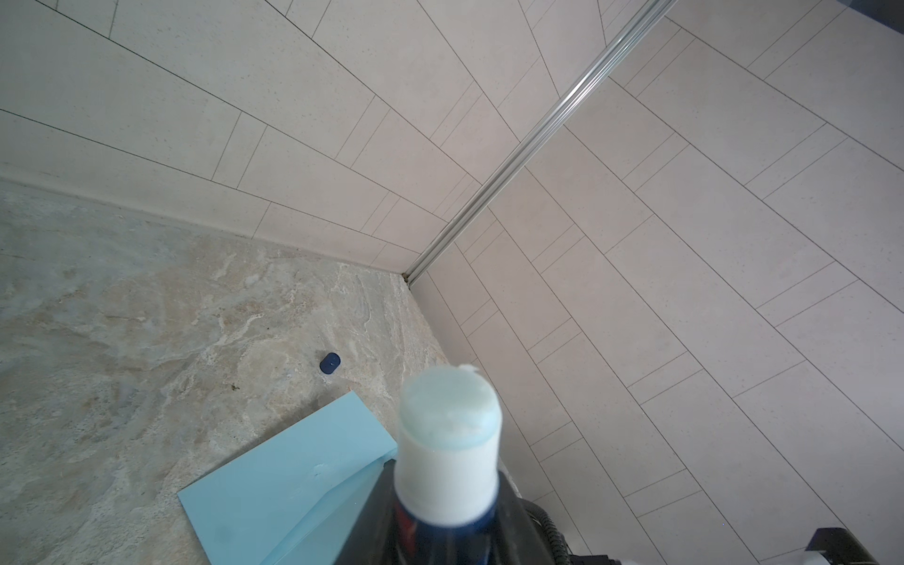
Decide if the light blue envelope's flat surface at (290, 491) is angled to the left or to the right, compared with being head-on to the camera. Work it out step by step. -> Normal (right, down, forward): [0.68, -0.64, -0.34]
Result: right
